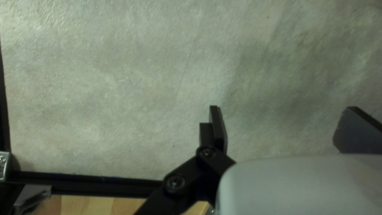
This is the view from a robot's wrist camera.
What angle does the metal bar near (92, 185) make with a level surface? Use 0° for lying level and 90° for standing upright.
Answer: 0°
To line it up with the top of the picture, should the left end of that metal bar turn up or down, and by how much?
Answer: turn it down by 5°
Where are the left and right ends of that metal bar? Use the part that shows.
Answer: (6, 177) and (161, 192)
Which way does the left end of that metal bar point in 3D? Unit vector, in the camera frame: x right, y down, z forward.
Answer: x=-0.92, y=-0.22, z=-0.33
